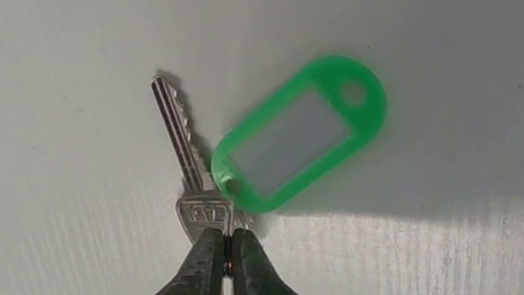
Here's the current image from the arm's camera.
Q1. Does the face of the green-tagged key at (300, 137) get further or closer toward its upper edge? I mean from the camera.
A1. closer

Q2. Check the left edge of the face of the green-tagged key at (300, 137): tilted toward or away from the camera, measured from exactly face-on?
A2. away

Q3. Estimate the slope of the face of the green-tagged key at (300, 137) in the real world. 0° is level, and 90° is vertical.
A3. 3 degrees

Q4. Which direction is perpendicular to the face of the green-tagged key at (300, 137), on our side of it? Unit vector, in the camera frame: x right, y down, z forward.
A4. (-0.36, 0.40, -0.84)

